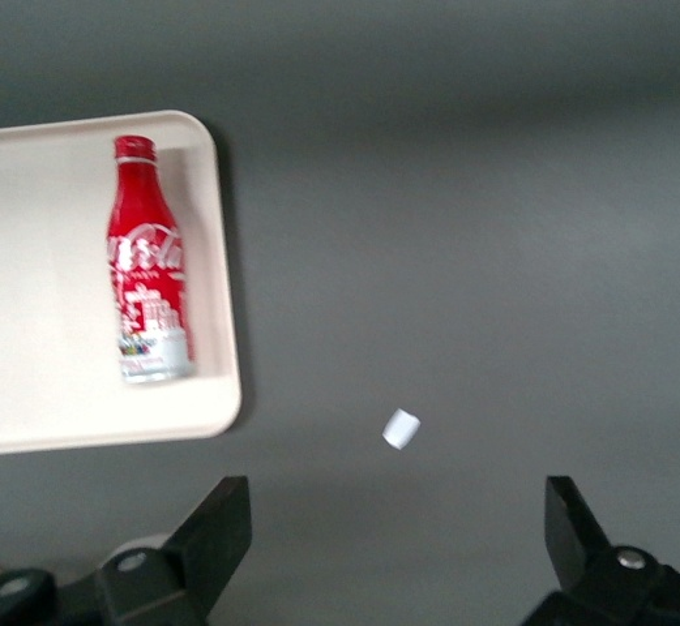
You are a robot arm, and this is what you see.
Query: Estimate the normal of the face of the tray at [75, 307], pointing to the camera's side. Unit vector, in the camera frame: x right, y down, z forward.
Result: x=-0.19, y=0.00, z=-0.98
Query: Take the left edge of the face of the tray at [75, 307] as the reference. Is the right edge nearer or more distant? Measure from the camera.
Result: Nearer
